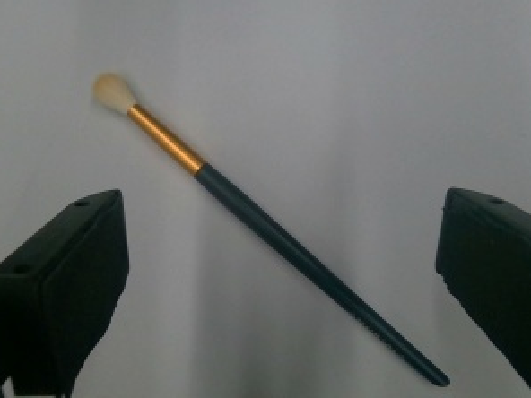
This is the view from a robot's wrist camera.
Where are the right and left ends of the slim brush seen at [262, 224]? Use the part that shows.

[446, 385] and [96, 78]

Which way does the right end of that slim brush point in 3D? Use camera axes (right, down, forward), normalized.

(0.75, 0.65, -0.05)

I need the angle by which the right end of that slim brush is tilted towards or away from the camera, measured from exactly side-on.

towards by 1 degree

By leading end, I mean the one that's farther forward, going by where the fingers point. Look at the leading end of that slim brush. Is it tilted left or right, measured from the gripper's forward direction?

left

